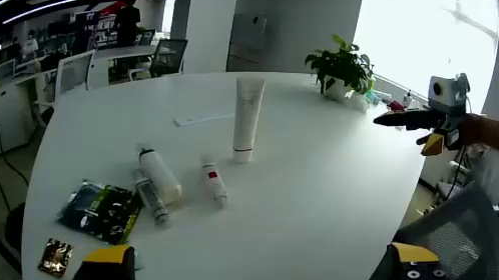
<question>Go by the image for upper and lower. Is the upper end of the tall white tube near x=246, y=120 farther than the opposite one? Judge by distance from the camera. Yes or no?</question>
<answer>No</answer>
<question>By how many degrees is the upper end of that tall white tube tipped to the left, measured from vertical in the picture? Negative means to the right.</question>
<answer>-7</answer>
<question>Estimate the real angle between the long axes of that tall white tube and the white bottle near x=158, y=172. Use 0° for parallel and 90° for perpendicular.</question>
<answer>85°</answer>
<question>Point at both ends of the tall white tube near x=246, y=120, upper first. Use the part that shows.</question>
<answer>x=251, y=77 and x=241, y=162</answer>
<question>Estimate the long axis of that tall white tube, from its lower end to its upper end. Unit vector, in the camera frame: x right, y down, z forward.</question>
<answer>[0.11, -0.89, -0.45]</answer>
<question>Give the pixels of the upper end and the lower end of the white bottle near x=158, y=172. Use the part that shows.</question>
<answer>x=140, y=143 and x=177, y=200</answer>
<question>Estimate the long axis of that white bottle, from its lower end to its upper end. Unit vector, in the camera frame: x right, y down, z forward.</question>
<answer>[-0.66, -0.47, 0.59]</answer>
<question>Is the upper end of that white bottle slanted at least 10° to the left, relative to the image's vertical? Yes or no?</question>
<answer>Yes</answer>
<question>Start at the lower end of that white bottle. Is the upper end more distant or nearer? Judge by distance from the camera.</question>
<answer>More distant</answer>
